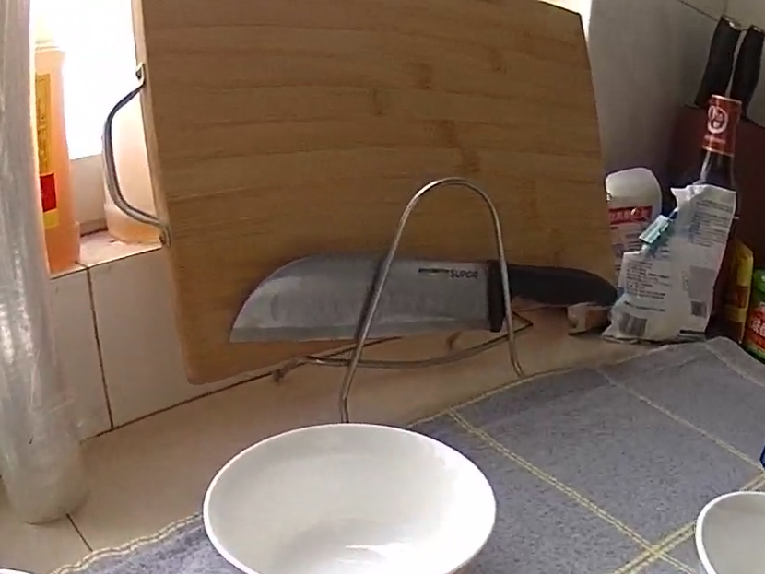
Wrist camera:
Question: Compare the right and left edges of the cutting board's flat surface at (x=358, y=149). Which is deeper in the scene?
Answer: right

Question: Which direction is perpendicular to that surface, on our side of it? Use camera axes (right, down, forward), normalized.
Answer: (0.59, -0.06, -0.80)

